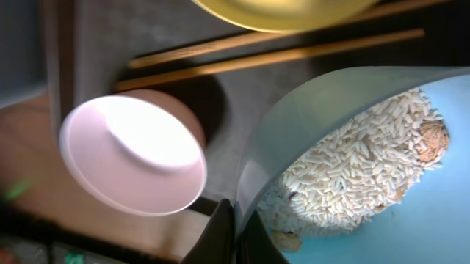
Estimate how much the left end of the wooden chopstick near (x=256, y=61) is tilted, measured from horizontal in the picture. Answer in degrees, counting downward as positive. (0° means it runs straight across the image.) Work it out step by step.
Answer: Ends: left (x=115, y=86); right (x=424, y=31)
Result: 10
